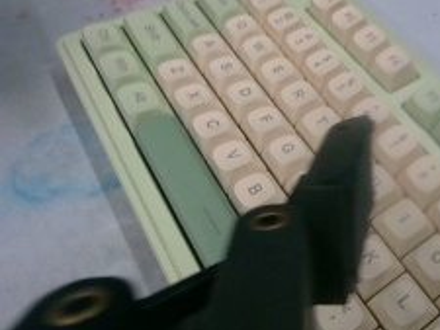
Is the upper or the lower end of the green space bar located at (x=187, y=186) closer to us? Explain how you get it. Ends: upper (x=147, y=112); lower (x=226, y=256)
Axis, lower to upper (right, down, forward): x=-0.39, y=-0.69, z=0.61
Result: Lower
